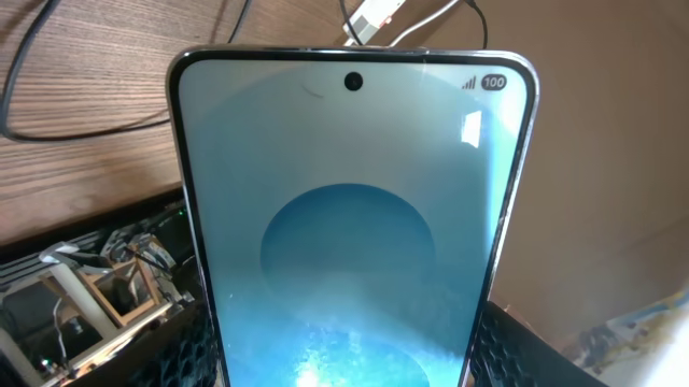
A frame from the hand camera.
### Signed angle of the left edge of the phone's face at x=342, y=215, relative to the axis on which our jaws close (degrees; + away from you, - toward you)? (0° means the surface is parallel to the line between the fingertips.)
0

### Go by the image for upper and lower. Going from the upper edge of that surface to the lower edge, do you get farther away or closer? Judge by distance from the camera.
farther away

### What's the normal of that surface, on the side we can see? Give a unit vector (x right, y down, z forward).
(-0.01, 0.40, -0.92)

